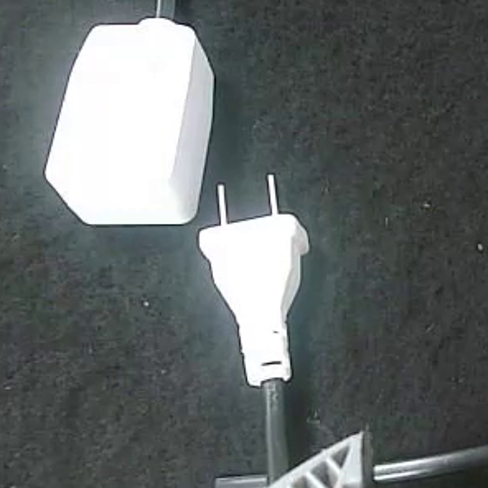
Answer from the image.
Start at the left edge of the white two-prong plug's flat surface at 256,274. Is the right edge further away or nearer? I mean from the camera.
nearer
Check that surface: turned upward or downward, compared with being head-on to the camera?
upward
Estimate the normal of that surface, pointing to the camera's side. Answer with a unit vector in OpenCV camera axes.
x=-0.18, y=-0.41, z=-0.89
